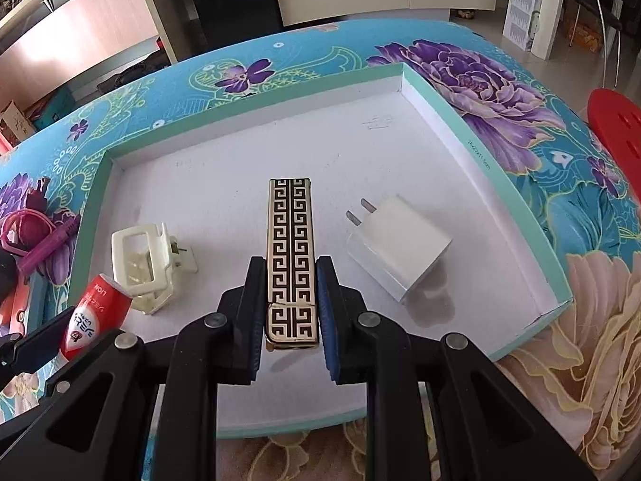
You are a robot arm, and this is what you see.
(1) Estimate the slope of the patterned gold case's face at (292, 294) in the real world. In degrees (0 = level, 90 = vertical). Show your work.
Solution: Normal (right, down, forward): x=0.12, y=-0.58, z=-0.81
Up: x=-0.08, y=-0.43, z=-0.90
Result: 15 degrees
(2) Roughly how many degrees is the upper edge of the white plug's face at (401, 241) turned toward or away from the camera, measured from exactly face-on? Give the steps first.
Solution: Normal (right, down, forward): x=-0.12, y=-0.43, z=-0.89
Result: 26 degrees away
